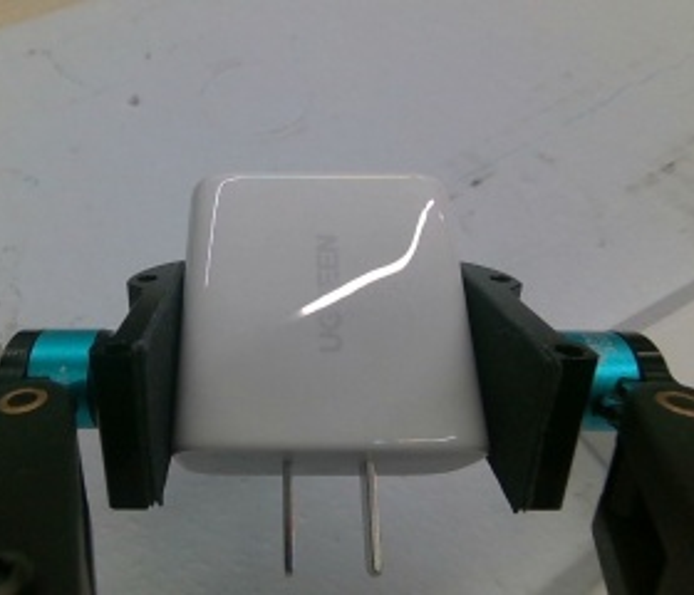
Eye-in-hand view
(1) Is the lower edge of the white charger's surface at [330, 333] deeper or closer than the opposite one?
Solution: closer
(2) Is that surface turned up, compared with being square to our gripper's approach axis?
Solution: yes
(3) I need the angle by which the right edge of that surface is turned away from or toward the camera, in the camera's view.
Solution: 4 degrees away
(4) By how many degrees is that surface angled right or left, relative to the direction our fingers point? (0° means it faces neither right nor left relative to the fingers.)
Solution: 3 degrees left
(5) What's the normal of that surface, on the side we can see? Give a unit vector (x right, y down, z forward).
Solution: [0.08, -0.43, -0.90]
